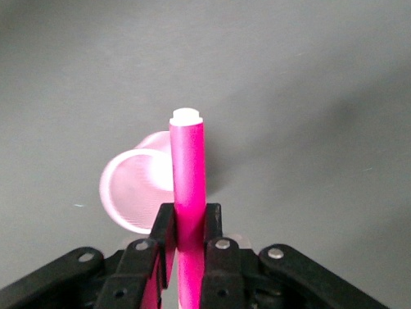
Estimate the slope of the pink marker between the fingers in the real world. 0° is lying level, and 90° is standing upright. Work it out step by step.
Ends: upper (188, 108); lower (191, 308)
Axis, lower to upper (right, down, forward): (-0.01, -0.98, -0.20)
Up: (-0.12, 0.28, -0.95)
Result: 4 deg.
